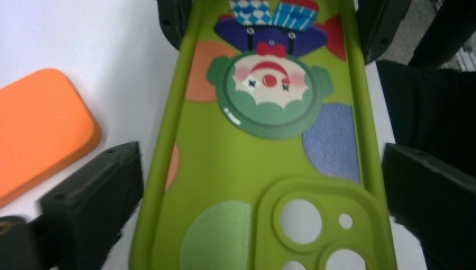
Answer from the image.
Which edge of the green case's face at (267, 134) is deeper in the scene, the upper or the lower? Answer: Upper.
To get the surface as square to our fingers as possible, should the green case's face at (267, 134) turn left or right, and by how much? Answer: Turn it 5 deg left.
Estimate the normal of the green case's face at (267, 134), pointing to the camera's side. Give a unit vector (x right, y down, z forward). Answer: (0.06, -0.41, -0.91)
